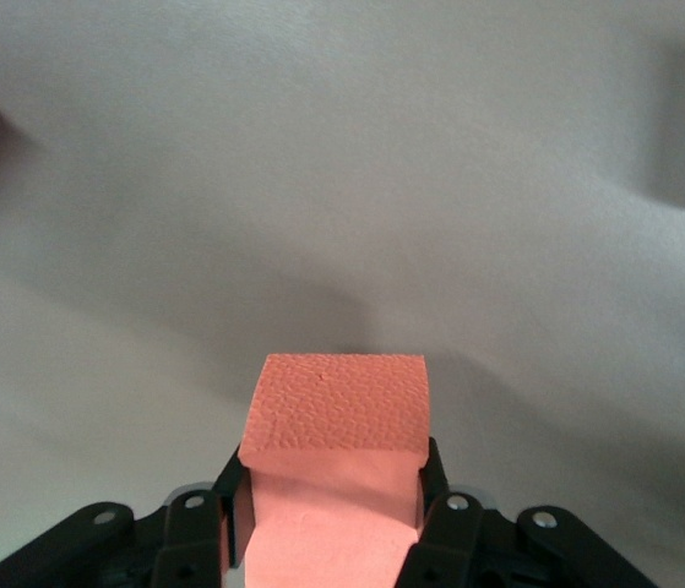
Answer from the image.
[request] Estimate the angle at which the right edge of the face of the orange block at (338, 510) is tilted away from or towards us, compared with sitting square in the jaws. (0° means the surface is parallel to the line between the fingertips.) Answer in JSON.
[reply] {"direction": "none", "degrees": 0}
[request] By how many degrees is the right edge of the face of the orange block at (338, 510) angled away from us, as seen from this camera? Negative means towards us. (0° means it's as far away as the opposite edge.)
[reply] -4
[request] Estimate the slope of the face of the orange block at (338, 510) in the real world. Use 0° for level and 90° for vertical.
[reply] 7 deg
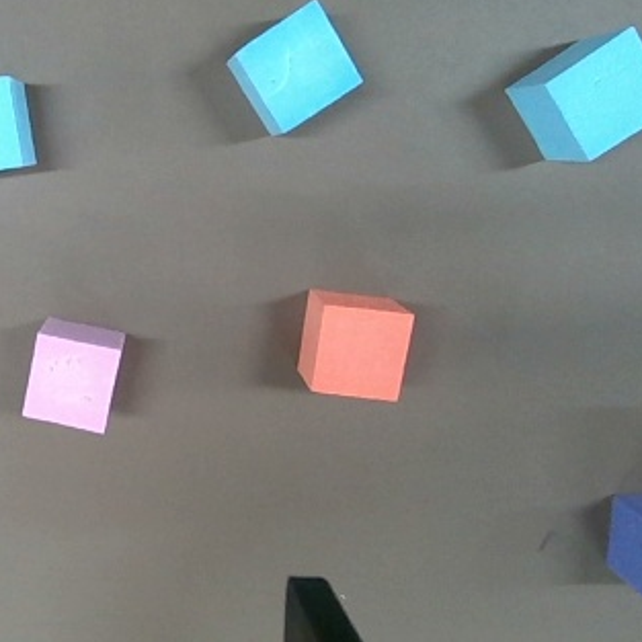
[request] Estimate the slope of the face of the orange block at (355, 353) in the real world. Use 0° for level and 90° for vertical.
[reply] 0 deg
